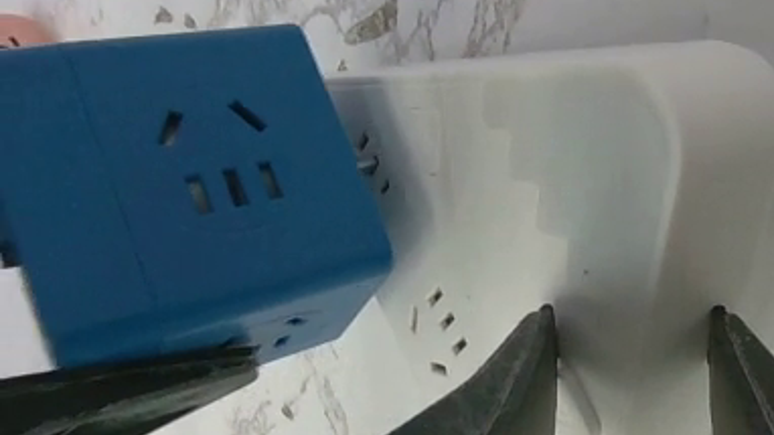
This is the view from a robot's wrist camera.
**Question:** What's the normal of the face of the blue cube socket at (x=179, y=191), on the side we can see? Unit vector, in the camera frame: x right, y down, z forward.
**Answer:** x=0.23, y=-0.37, z=-0.90

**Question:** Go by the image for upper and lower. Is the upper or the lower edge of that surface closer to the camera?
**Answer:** Lower

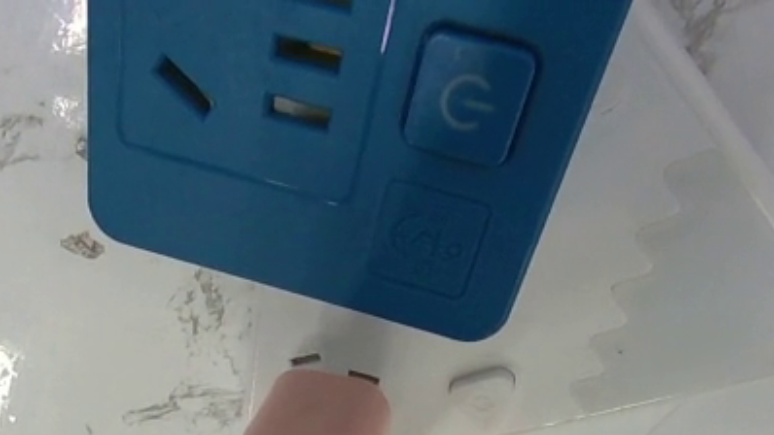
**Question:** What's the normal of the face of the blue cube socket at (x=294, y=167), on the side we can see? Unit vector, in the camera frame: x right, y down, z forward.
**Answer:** x=-0.16, y=0.34, z=-0.92

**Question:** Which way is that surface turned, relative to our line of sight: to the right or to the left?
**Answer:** Left

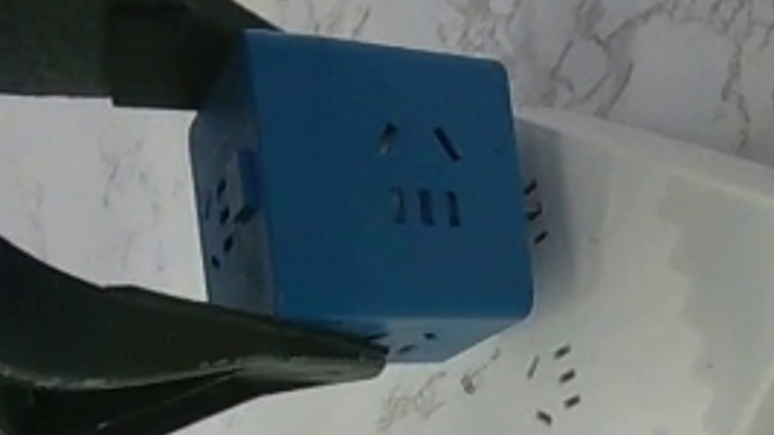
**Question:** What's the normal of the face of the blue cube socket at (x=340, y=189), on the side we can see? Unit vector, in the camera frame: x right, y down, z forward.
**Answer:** x=0.33, y=-0.28, z=-0.90

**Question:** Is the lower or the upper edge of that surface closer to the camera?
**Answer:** Lower

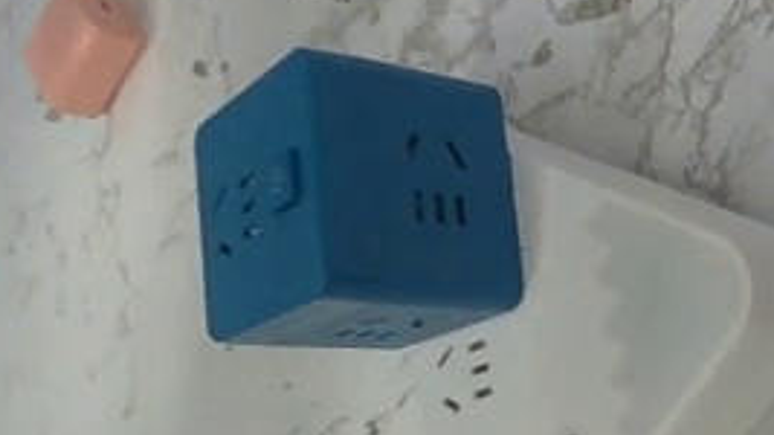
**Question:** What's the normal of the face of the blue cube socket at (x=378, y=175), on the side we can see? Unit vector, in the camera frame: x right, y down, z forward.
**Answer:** x=0.54, y=-0.27, z=-0.80

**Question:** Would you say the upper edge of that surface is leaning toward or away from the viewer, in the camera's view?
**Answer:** Away

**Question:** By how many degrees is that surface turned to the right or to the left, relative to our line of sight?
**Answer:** Right by 34 degrees

